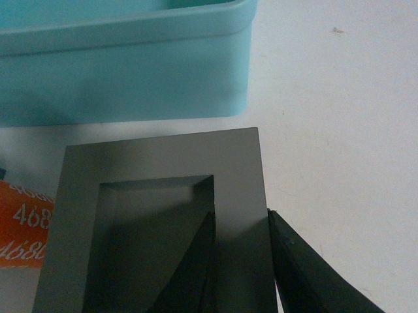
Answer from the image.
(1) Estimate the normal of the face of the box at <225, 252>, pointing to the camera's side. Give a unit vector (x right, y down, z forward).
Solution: [-0.17, -0.37, -0.91]
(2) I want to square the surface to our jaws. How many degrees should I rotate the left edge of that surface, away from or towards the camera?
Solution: Turn it 10 degrees towards the camera
